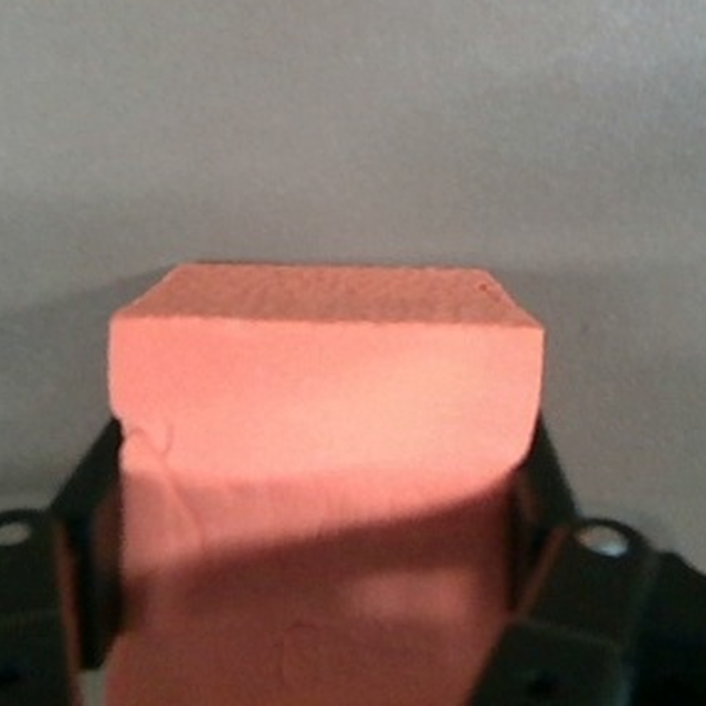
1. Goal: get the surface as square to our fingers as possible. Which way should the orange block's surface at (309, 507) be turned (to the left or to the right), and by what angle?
Turn it left by 2 degrees
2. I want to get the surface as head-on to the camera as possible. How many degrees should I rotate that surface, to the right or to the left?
Turn it right by 3 degrees
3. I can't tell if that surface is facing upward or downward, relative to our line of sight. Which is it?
Down
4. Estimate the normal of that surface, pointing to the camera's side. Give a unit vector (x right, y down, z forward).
x=-0.01, y=0.23, z=-0.97
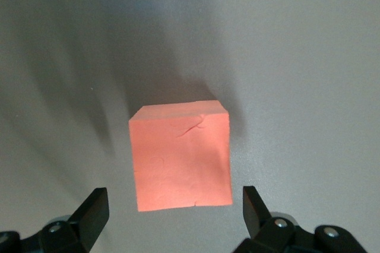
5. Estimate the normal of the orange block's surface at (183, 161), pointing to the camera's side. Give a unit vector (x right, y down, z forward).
x=-0.02, y=0.20, z=-0.98
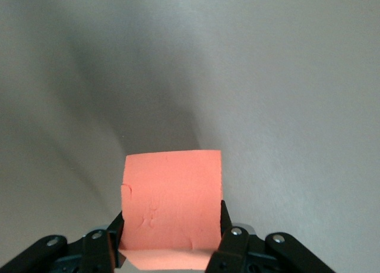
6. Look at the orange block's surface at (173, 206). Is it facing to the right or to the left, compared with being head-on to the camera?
Left
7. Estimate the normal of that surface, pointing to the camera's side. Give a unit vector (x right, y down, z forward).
x=-0.12, y=-0.50, z=-0.86
